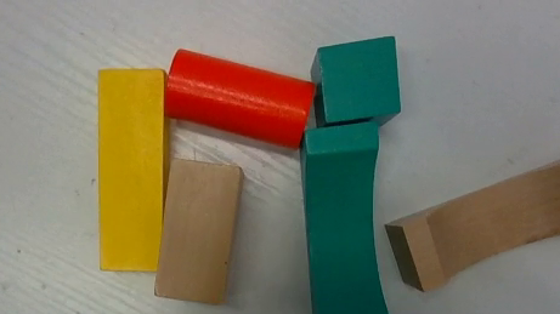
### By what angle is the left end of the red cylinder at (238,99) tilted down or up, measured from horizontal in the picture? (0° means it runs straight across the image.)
15 deg up

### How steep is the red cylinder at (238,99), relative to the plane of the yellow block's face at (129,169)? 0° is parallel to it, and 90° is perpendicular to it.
0 deg

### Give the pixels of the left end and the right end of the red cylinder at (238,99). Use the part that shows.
(167,80) and (308,119)

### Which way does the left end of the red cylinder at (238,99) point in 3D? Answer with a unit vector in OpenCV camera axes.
x=-0.96, y=-0.28, z=0.01

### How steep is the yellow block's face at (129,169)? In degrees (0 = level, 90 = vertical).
1 deg

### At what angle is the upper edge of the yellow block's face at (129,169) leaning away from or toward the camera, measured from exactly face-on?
5 deg away

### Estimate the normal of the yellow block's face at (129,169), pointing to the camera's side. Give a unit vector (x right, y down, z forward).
x=0.03, y=-0.12, z=-0.99

